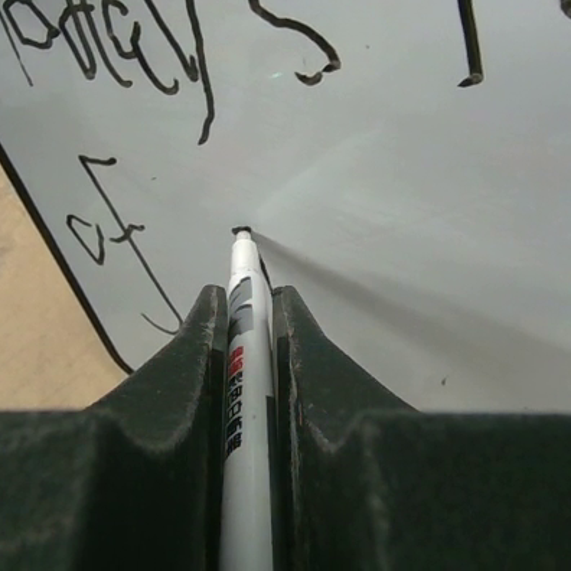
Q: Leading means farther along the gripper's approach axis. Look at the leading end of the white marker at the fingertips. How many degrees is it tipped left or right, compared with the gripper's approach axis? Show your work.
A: Ends: upper x=247, y=228; lower x=250, y=570
Axis, lower to upper (right, down, forward): (-0.06, -0.42, 0.91)
Fingers: (-0.03, -0.78, 0.62)
Result: Left by 1°
